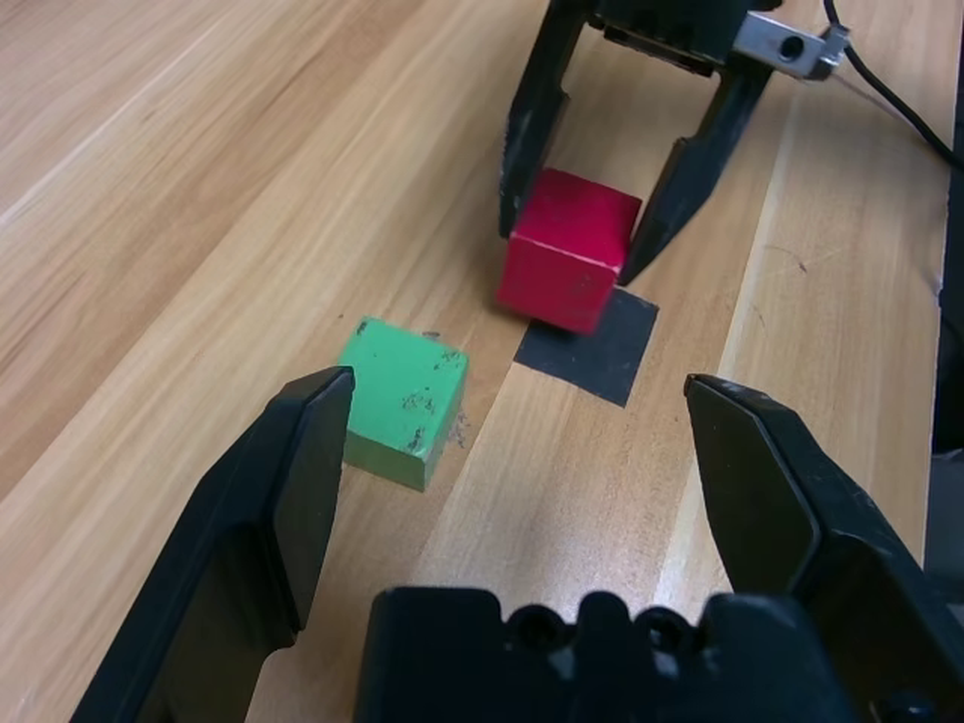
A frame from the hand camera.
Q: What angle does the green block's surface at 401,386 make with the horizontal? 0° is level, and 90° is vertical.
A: 1 degree
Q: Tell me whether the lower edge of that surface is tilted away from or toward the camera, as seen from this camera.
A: toward
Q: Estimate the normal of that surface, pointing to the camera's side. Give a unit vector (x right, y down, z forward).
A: [0.10, -0.44, -0.89]
